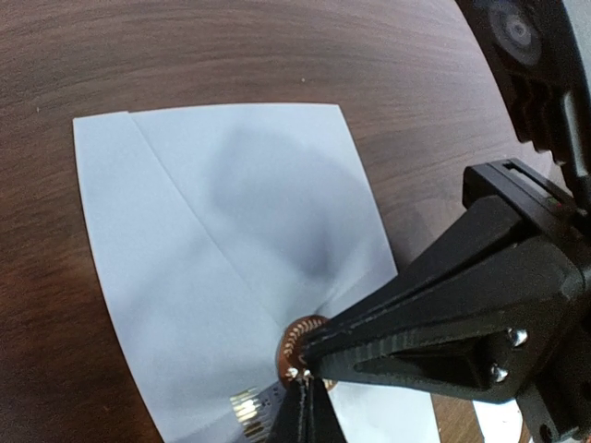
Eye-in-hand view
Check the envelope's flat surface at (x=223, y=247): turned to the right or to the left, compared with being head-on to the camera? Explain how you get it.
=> Normal (right, down, forward): [0.50, -0.24, -0.83]
Result: Right.
